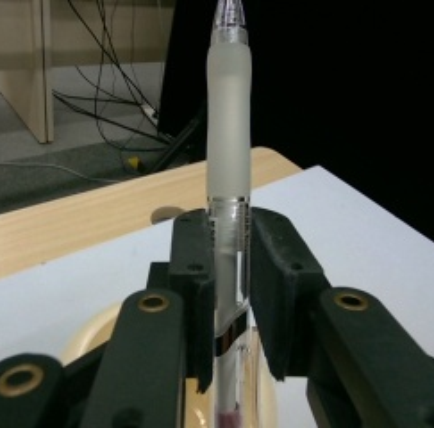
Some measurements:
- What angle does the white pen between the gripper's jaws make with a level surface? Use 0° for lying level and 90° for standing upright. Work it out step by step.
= Ends: upper 228,0; lower 232,427
Axis, lower to upper (right, down, forward): [-0.01, -1.00, 0.01]
Up: [0.22, -0.77, -0.60]
Result: 50 degrees
